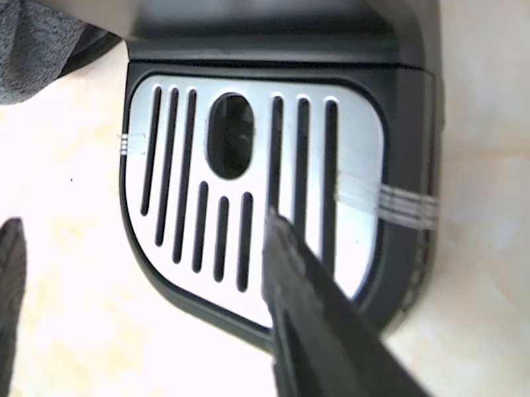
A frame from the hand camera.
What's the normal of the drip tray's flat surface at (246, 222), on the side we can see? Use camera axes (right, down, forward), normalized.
x=-0.41, y=0.07, z=-0.91
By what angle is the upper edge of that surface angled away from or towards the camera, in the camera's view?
towards the camera by 7°
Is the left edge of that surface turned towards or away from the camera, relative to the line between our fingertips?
away from the camera
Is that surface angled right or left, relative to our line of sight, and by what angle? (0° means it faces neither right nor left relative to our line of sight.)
left by 27°
